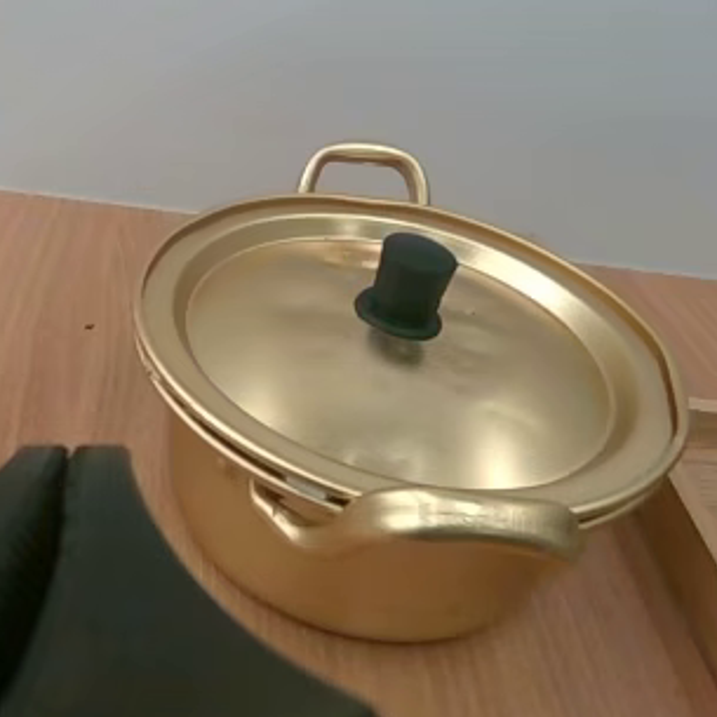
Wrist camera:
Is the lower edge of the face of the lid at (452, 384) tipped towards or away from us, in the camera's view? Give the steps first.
Normal (right, down, forward): [0.24, -0.80, -0.55]
Result: towards
